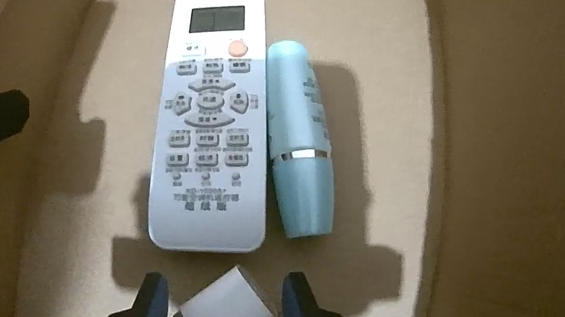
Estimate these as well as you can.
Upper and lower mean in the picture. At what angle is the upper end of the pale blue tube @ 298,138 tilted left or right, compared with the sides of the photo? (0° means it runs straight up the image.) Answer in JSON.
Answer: {"direction": "left", "degrees": 7}
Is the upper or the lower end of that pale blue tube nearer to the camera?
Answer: the lower end
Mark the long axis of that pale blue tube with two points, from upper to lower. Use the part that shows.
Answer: 284,40 and 309,236
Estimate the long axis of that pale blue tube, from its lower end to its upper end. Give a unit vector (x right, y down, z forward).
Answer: [-0.10, -0.96, 0.26]
